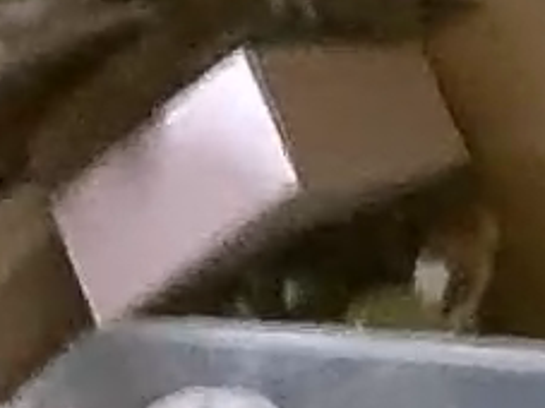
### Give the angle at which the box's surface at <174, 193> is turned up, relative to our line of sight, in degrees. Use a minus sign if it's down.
-11

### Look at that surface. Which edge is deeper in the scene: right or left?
left

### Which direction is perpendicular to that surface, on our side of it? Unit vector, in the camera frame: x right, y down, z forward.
[-0.58, 0.16, -0.80]

